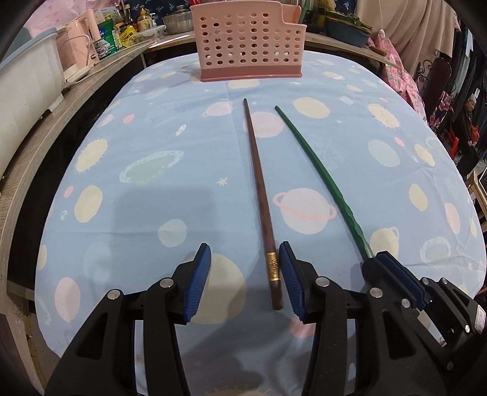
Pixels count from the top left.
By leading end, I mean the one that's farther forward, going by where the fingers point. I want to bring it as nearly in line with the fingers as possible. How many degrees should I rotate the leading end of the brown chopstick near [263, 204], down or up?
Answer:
turn it down by 43°
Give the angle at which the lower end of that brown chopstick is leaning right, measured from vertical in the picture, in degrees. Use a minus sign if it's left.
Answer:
9
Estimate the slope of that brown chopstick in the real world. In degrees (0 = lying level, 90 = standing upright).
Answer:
0°
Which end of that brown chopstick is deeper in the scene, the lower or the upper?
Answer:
upper
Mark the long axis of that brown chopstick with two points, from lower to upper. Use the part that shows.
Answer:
[278, 310] and [244, 98]
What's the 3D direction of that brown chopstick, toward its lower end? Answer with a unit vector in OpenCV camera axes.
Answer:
[0.08, 0.85, -0.52]
